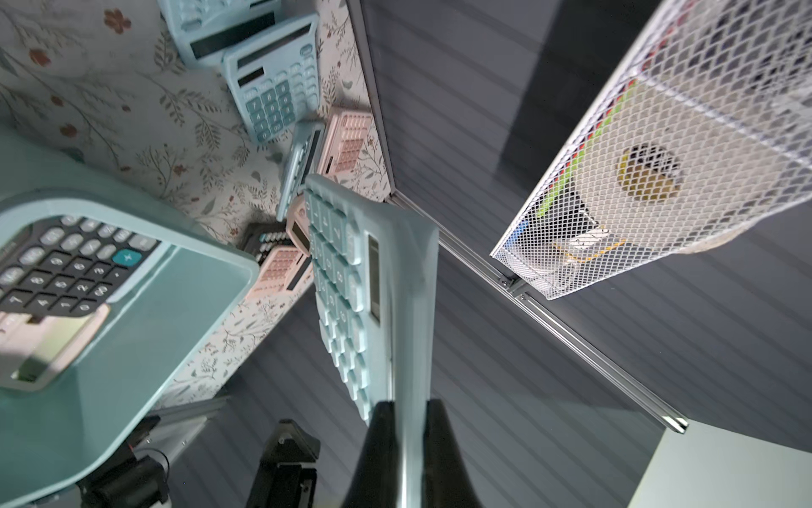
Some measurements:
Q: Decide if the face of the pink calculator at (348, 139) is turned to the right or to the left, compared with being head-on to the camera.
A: to the right
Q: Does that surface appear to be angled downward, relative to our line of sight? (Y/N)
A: Y
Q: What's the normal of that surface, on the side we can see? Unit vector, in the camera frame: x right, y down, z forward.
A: (0.82, 0.55, -0.13)
